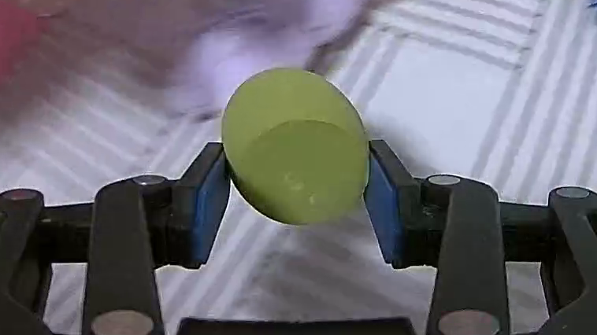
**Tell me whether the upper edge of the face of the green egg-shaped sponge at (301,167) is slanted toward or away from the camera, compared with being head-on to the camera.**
Toward the camera.

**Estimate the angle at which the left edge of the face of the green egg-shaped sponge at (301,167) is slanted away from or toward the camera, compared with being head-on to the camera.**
0°.

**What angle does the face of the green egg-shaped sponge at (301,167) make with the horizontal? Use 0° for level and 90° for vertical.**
56°.

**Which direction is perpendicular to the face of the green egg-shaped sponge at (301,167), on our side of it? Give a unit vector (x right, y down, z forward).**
(0.00, 0.44, -0.90)

